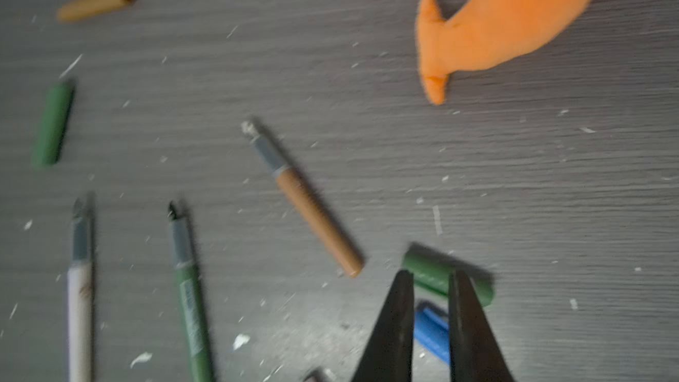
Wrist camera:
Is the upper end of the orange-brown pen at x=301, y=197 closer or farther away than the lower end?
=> farther away
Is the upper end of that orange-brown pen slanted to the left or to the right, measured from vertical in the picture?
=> to the left
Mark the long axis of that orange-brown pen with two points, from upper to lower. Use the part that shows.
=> x=245, y=121 and x=358, y=274
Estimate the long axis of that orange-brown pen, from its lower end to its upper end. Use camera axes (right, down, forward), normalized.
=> (-0.63, -0.76, 0.18)
